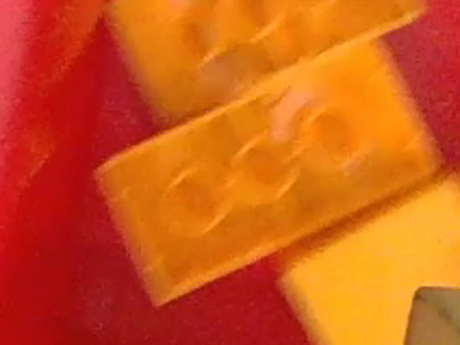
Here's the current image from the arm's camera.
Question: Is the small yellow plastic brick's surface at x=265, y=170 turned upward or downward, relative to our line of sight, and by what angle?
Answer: Downward by 8°.

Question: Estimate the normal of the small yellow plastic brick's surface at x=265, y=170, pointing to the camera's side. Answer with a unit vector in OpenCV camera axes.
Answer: x=0.01, y=0.15, z=-0.99

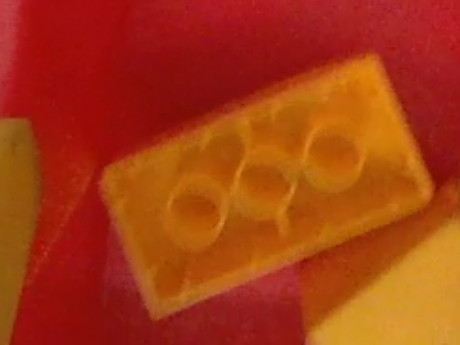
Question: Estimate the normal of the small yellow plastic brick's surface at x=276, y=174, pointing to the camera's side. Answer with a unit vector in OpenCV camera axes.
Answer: x=-0.01, y=0.26, z=-0.97

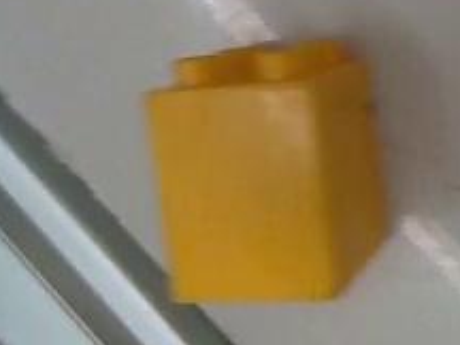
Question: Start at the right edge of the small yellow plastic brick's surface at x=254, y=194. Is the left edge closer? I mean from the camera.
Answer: No.

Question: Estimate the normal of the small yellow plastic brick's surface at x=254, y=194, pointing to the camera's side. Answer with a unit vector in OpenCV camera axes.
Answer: x=-0.40, y=0.23, z=-0.89

